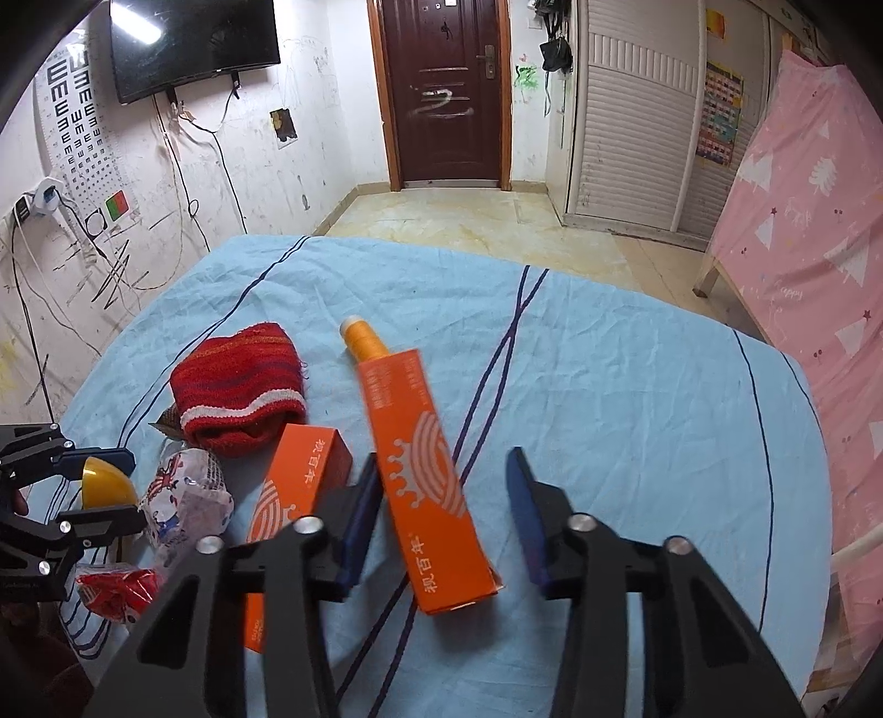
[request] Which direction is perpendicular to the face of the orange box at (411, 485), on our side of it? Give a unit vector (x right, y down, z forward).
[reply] (-0.02, -0.54, -0.84)
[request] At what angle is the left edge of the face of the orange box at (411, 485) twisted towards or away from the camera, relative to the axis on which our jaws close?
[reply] 1° away from the camera
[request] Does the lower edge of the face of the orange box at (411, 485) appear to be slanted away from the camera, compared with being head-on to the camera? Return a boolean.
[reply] False
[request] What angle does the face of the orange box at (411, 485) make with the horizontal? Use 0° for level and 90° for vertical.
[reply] 9°
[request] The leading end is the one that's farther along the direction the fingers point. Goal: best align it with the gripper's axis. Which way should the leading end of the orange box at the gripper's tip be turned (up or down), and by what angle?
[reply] Turn it 45° down
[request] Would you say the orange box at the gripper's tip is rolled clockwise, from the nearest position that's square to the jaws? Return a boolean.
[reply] False
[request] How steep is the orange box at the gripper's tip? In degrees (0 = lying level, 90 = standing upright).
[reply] 9°
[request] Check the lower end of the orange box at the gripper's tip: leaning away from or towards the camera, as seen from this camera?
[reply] Towards the camera
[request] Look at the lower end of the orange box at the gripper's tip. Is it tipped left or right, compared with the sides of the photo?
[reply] Right
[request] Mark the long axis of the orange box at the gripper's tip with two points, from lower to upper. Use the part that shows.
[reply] (462, 606) and (385, 355)
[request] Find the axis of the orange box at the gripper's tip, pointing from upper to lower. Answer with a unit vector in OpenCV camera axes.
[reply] (0.30, 0.80, -0.52)
